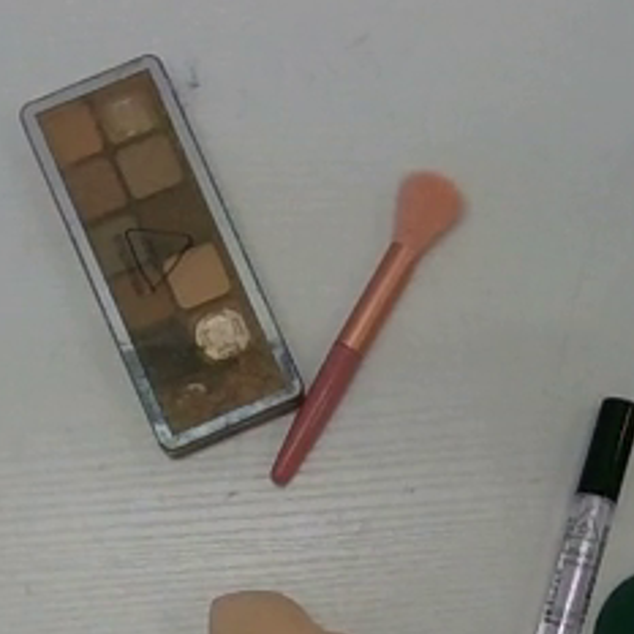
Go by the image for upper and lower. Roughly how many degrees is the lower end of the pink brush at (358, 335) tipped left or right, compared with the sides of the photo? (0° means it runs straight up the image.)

29 deg left

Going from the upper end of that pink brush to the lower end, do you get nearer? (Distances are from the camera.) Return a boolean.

true

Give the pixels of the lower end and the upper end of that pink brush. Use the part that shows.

(277, 483) and (444, 176)

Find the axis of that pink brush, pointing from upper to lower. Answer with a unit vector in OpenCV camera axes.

(-0.47, 0.84, -0.26)

